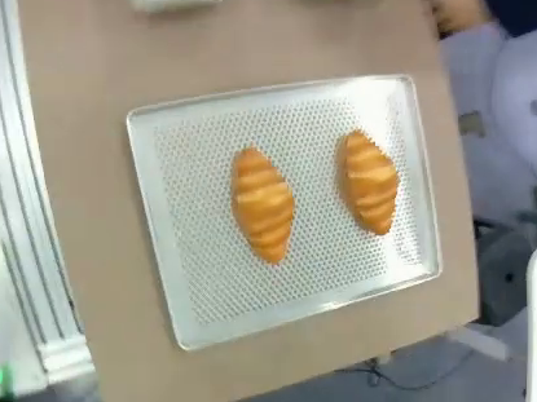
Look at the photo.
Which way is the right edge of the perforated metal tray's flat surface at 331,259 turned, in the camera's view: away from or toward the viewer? away
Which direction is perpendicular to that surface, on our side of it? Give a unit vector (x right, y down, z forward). [0.31, -0.01, -0.95]
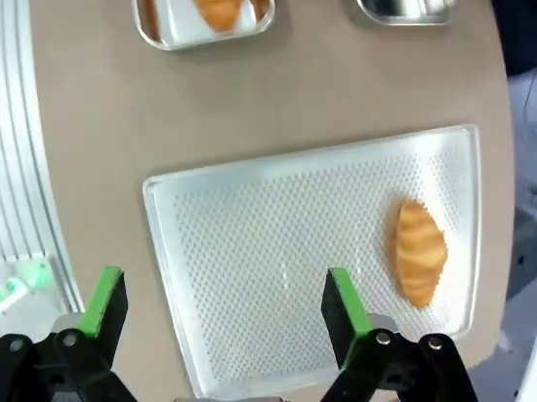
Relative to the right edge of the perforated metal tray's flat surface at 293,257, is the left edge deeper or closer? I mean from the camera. closer
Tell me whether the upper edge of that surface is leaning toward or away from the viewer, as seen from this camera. toward
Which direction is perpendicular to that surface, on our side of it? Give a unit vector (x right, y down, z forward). [0.13, 0.20, -0.97]
